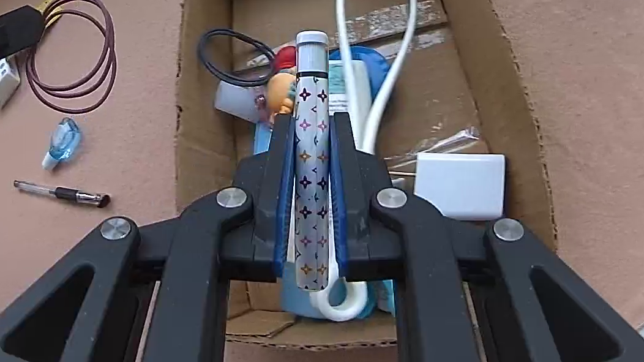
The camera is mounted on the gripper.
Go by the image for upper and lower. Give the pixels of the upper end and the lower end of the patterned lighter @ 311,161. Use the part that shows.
310,31 and 312,290
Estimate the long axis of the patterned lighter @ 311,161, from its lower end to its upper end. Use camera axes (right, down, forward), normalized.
(-0.01, -0.99, -0.13)
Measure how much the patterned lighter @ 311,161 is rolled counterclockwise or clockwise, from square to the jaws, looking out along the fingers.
1° CCW.
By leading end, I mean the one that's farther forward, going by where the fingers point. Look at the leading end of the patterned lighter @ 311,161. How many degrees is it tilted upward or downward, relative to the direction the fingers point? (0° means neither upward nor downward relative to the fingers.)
59° up.
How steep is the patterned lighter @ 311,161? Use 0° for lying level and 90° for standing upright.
14°.
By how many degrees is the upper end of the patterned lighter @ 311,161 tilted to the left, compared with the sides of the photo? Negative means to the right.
0
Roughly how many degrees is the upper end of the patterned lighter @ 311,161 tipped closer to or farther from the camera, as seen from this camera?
5° closer.
